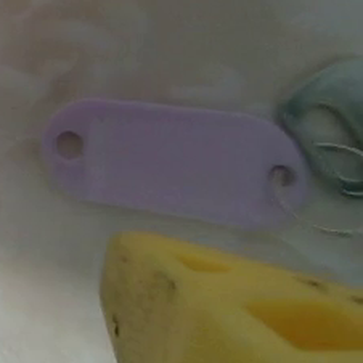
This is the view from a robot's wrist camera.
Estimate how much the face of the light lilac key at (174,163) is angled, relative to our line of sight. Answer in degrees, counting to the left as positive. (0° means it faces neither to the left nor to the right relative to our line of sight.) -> 0
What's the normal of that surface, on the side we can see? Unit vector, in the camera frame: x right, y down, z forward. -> [0.00, 0.01, -1.00]
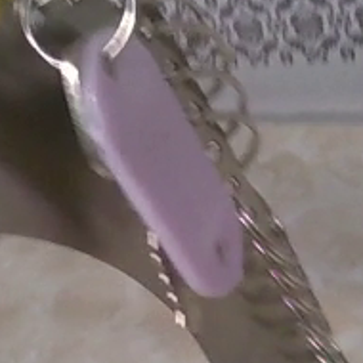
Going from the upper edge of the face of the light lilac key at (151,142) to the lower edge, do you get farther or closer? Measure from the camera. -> Closer
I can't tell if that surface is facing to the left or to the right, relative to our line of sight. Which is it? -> Right
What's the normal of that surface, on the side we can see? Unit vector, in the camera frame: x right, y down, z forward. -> [0.67, -0.26, -0.69]
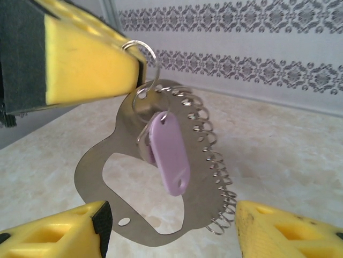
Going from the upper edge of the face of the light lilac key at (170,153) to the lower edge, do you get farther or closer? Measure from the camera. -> Farther
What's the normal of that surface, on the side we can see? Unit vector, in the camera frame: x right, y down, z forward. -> [0.71, 0.13, -0.69]
